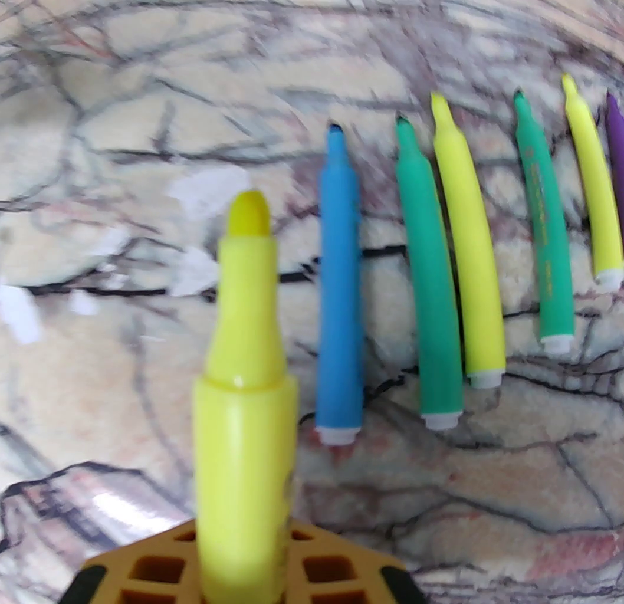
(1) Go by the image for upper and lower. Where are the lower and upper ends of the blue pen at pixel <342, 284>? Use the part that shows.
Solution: <336, 445> and <335, 123>
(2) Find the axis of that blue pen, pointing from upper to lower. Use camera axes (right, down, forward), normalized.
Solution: (-0.02, 0.98, -0.21)
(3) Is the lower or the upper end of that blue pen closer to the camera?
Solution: the lower end
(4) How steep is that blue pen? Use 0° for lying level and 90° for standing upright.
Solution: 0°
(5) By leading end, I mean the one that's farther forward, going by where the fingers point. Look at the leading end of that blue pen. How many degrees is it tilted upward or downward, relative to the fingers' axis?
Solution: 51° upward
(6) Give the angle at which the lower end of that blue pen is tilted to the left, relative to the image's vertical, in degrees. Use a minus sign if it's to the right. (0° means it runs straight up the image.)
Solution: 0
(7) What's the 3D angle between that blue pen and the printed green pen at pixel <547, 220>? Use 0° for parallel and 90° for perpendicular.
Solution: 5°
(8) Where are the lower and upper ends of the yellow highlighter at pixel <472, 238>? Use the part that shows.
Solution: <487, 387> and <433, 93>
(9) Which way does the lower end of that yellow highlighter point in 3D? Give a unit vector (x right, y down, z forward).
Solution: (0.02, 0.97, -0.24)
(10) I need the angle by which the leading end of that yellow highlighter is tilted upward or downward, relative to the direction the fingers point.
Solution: 49° upward
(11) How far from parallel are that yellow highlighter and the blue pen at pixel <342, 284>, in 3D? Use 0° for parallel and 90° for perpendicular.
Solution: 3°
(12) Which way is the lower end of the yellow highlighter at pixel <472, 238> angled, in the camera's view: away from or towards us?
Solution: towards us
